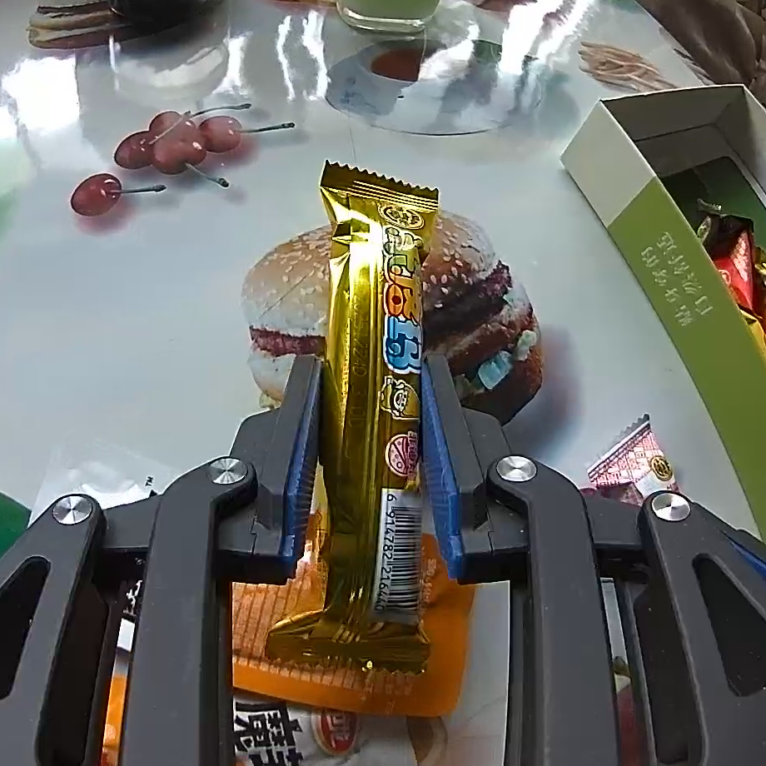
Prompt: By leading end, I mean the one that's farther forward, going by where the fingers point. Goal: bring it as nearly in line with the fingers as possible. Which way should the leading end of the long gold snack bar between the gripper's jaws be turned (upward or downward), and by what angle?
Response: turn it down by 42 degrees

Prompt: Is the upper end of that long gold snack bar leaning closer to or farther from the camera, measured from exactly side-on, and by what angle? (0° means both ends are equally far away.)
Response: farther by 17 degrees

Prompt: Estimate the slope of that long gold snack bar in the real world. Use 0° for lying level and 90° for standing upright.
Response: 0 degrees

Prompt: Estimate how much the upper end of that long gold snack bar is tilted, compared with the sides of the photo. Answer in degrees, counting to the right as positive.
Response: 2

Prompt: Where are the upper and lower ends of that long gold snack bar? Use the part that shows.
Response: x=382, y=164 and x=362, y=671

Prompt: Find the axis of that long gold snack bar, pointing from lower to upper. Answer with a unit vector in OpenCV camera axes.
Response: (0.03, -0.95, 0.30)

